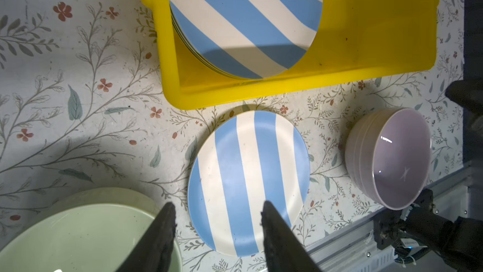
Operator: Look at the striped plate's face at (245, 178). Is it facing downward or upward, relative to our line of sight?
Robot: Downward
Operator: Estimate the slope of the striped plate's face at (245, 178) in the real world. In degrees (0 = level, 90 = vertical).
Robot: 0°
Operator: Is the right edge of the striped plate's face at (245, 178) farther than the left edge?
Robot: Yes
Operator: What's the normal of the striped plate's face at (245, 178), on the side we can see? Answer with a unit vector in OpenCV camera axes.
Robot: x=0.45, y=0.21, z=-0.87
